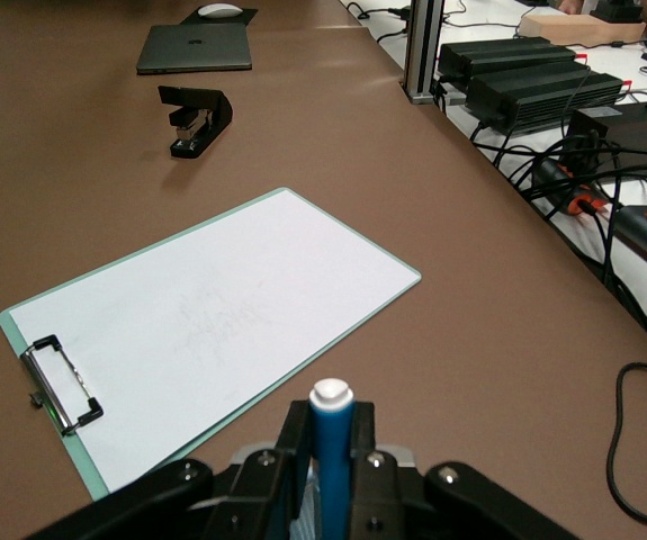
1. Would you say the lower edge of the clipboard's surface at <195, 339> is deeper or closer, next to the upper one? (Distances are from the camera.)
closer
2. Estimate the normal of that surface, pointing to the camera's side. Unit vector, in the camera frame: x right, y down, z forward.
x=-0.01, y=-0.75, z=-0.67
